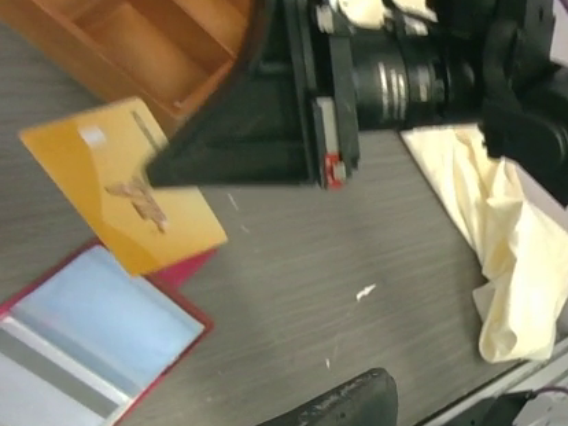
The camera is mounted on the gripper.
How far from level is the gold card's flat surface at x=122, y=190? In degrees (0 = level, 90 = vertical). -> 41°
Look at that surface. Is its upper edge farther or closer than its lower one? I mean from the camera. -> Closer
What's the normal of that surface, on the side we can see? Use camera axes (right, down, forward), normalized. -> [0.21, 0.33, -0.92]
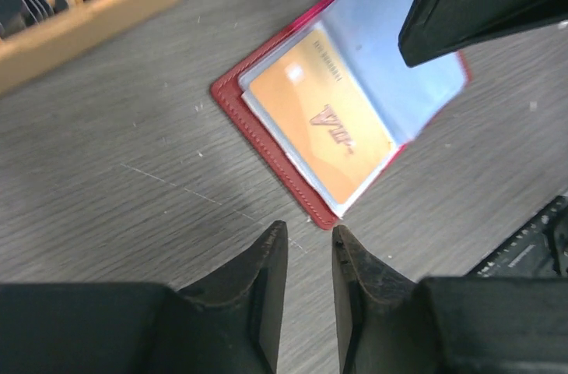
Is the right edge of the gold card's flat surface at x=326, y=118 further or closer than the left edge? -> Further
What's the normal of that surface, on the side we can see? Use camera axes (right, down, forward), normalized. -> [0.39, 0.09, -0.92]
